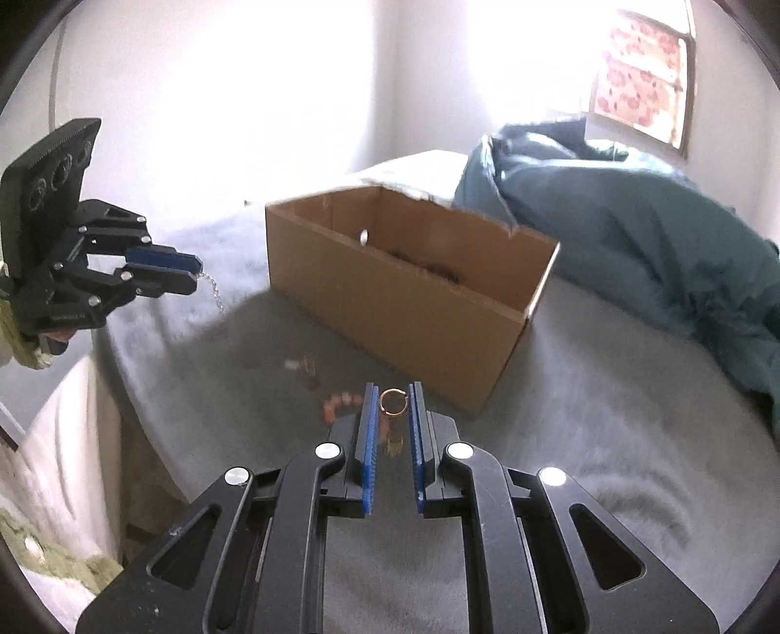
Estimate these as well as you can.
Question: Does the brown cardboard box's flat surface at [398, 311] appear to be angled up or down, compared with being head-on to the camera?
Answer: down

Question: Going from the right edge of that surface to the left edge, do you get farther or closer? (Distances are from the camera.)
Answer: farther

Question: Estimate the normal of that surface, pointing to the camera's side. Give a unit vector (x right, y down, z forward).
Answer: [-0.60, 0.45, -0.66]

